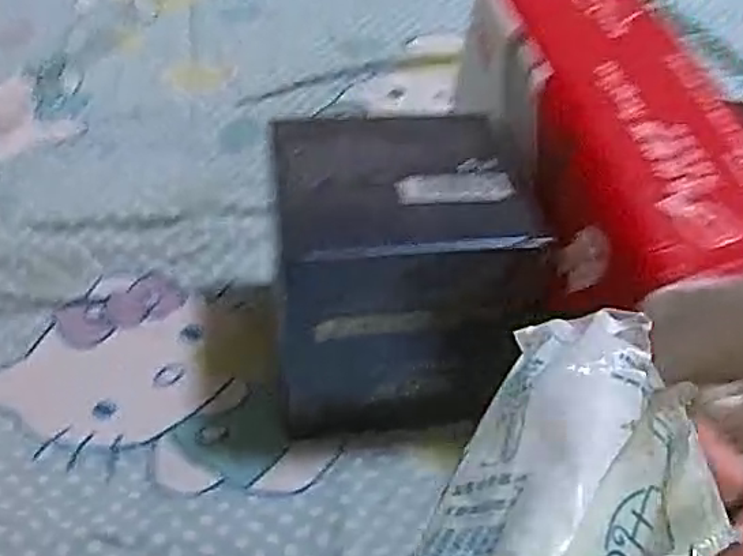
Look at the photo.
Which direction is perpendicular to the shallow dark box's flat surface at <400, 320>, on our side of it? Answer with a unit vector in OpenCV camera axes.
[0.14, 0.60, -0.79]

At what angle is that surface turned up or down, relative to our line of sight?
40° down.

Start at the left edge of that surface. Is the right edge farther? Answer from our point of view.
Yes.

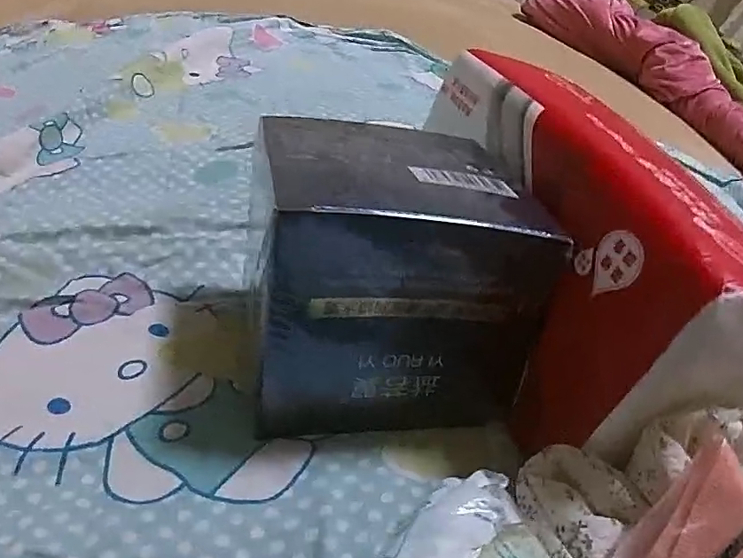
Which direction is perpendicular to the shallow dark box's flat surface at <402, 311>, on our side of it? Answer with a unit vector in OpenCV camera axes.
[0.23, 0.50, -0.83]

